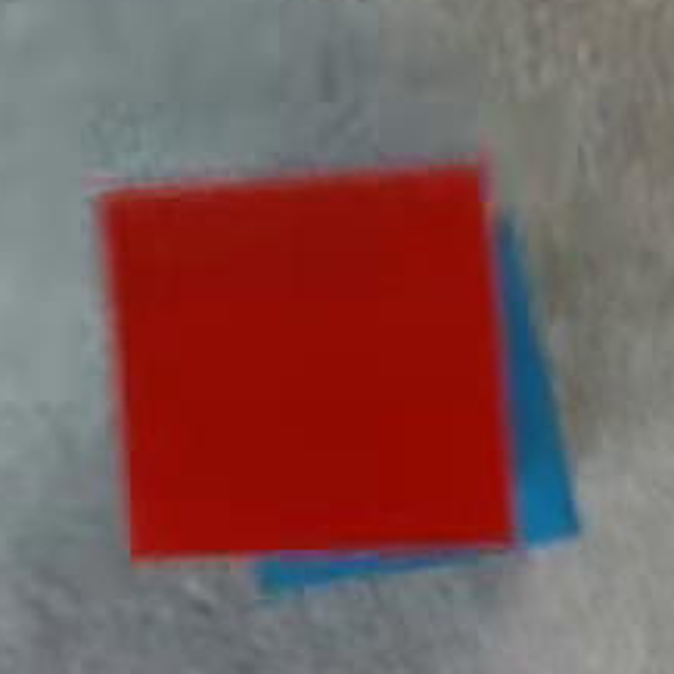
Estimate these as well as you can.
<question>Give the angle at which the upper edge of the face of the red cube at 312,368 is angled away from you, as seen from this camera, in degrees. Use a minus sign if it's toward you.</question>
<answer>-8</answer>
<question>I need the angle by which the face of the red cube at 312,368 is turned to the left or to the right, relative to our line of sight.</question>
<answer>Left by 1°.</answer>
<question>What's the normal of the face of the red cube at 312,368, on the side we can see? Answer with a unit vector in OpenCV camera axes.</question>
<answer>[-0.01, 0.12, -0.99]</answer>
